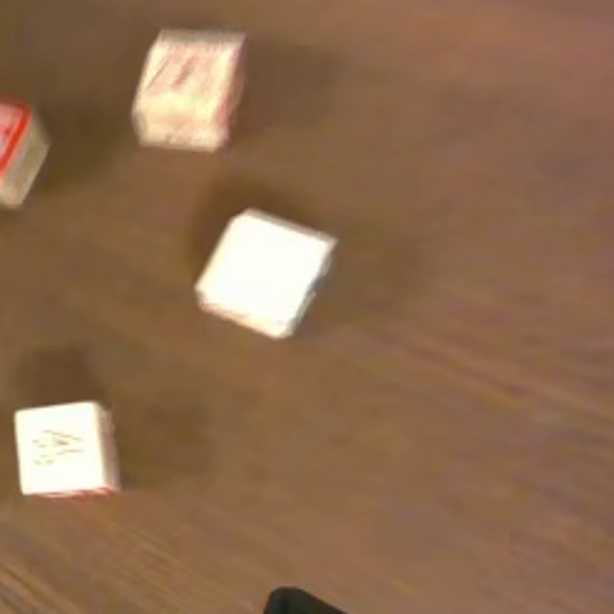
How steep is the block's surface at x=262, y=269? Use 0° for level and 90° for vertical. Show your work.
Normal (right, down, forward): x=-0.01, y=-0.21, z=-0.98
Up: x=0.04, y=-0.27, z=-0.96
Result: 5°
